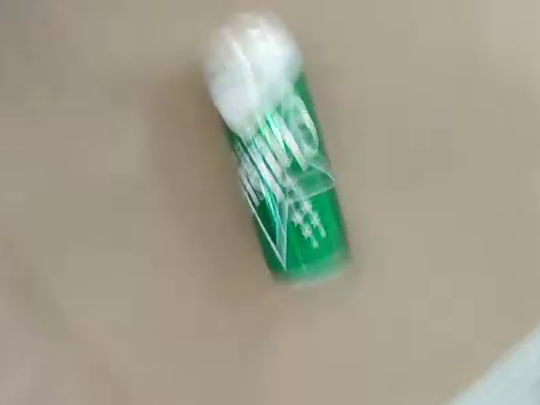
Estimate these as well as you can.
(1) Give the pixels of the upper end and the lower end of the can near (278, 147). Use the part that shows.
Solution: (238, 16) and (320, 278)
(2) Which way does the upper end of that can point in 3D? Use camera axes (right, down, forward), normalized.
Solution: [-0.32, -0.94, -0.15]
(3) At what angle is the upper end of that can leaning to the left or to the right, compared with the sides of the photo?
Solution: 17° left
